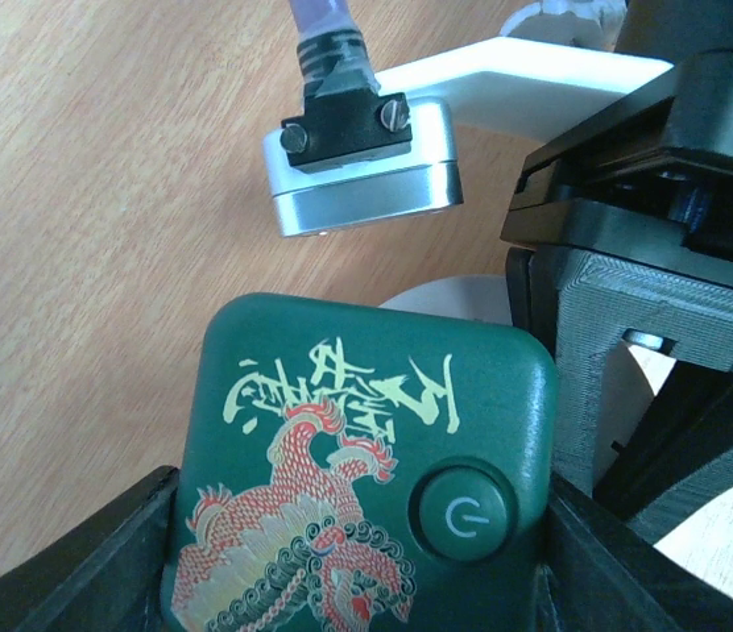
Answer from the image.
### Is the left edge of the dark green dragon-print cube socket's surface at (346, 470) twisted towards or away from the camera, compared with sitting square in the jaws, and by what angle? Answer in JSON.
{"direction": "away", "degrees": 4}

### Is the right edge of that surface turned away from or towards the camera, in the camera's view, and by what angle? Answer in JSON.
{"direction": "towards", "degrees": 5}

